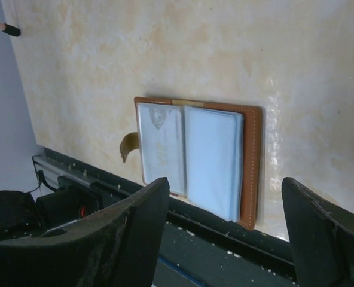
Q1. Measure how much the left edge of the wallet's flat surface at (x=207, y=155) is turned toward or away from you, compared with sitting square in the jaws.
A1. Away by 38 degrees

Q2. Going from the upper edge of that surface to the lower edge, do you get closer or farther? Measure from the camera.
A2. Farther

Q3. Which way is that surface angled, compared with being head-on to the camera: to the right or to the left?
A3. Left

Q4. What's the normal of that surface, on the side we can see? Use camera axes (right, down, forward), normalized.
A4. x=-0.75, y=0.17, z=-0.63

